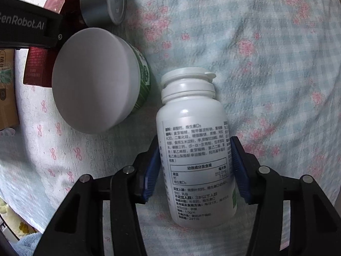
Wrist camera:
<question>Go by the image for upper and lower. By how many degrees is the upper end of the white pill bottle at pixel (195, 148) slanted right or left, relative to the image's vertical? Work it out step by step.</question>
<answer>Ends: upper (187, 67); lower (204, 227)
Result: 6 deg left.</answer>
